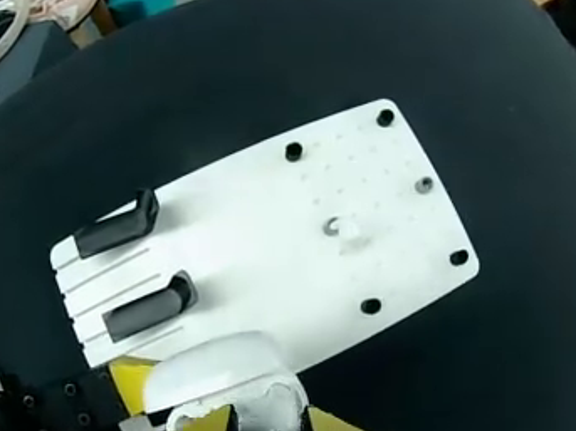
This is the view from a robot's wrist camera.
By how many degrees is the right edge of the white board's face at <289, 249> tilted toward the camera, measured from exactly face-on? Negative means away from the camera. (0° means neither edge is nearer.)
-4
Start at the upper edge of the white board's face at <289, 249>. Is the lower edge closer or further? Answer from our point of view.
closer
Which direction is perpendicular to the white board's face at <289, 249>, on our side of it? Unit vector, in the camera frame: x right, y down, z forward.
(0.07, -0.24, -0.97)
